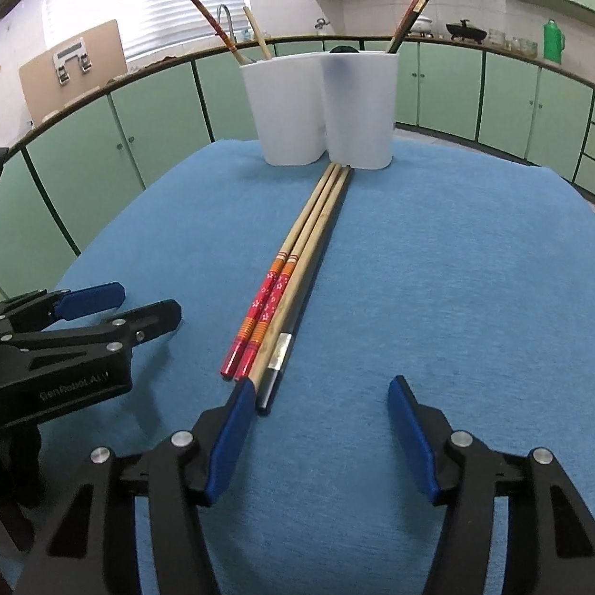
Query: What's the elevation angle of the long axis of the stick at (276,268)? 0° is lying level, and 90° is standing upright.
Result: 0°
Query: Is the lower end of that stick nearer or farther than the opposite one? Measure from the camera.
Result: nearer
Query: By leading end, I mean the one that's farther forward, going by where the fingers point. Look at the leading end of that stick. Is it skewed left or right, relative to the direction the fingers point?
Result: right
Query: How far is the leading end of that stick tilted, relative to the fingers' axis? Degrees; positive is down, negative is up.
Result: -38
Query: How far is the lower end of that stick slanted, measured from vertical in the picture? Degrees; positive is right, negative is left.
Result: -27
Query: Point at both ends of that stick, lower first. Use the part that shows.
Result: (224,378) and (334,162)
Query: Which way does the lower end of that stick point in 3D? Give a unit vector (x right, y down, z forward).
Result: [-0.30, 0.74, -0.60]
